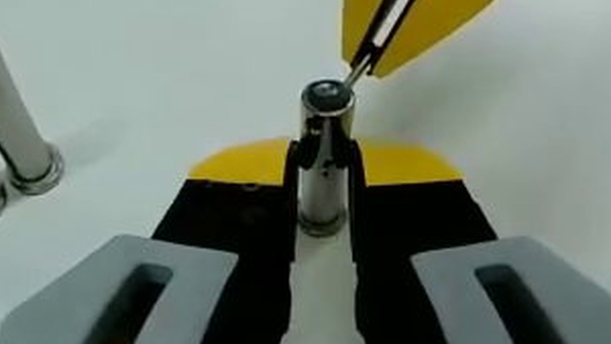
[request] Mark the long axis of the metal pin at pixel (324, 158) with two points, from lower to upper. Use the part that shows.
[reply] (321, 234) and (327, 80)
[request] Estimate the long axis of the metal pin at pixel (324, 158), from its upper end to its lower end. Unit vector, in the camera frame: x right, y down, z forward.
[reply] (0.00, 0.64, 0.77)
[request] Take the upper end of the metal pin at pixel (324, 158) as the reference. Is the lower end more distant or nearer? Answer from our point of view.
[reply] more distant
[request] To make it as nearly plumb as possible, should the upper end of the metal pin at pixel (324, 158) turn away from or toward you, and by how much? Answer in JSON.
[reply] {"turn": "toward", "degrees": 6}
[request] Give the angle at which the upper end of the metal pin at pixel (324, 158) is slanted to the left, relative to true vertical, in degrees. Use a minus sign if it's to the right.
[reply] 2
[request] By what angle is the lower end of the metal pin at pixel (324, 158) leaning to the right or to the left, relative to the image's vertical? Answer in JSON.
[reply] {"direction": "left", "degrees": 2}
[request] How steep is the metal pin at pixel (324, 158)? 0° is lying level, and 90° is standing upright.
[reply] 84°
